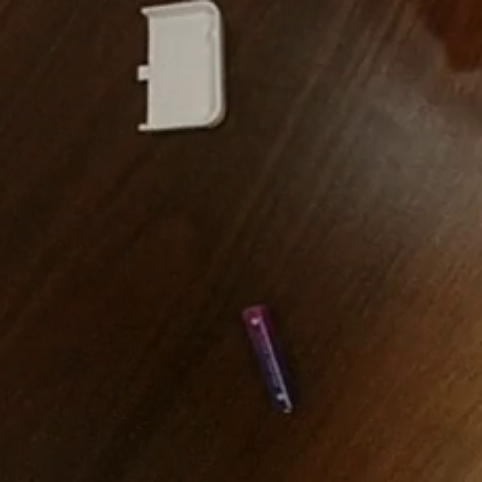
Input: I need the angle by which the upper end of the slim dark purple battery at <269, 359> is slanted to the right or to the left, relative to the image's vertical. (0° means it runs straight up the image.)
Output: to the left by 18°
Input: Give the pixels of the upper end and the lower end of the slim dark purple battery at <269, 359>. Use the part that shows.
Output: <252, 306> and <287, 412>
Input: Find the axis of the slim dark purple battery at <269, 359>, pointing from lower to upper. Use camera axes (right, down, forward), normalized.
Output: [-0.29, -0.94, 0.17]
